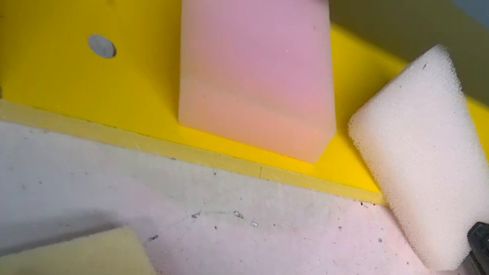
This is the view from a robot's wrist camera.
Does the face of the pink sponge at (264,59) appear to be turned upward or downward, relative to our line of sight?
up
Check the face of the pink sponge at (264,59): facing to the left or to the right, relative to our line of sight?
right
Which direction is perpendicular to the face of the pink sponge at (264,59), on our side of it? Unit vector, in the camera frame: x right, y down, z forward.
(0.23, -0.55, -0.80)
